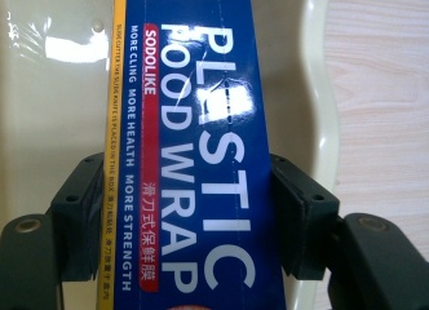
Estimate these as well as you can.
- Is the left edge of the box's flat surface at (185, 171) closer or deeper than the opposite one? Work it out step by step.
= Normal (right, down, forward): x=0.27, y=-0.22, z=-0.94
Result: closer
